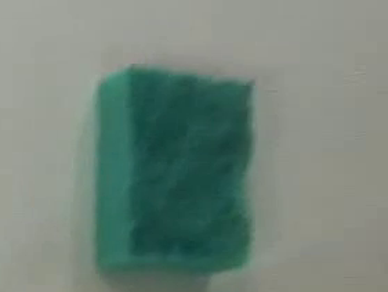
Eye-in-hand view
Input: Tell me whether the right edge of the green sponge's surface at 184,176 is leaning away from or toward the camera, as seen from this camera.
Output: Away.
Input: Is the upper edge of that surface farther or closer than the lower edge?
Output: Farther.
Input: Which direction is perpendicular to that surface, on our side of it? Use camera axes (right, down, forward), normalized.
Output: x=0.68, y=-0.24, z=-0.69
